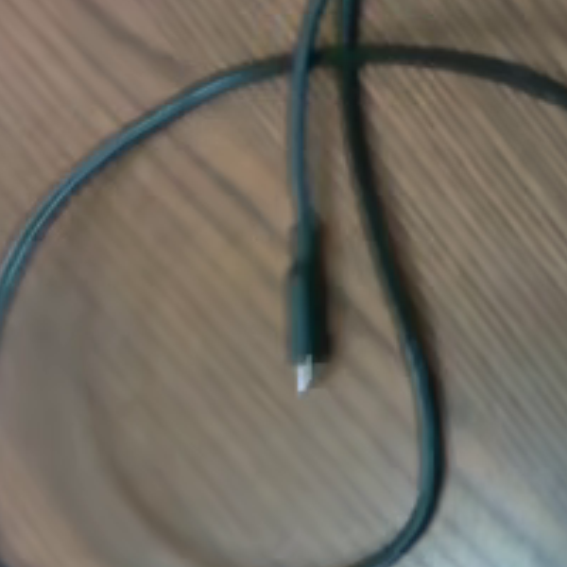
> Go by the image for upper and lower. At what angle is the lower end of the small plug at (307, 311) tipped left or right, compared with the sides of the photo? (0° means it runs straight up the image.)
Right by 1°
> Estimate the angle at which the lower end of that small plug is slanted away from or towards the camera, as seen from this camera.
Towards by 7°
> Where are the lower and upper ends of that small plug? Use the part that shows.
(308, 392) and (305, 228)
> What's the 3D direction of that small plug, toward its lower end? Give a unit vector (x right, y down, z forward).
x=-0.01, y=0.99, z=-0.15
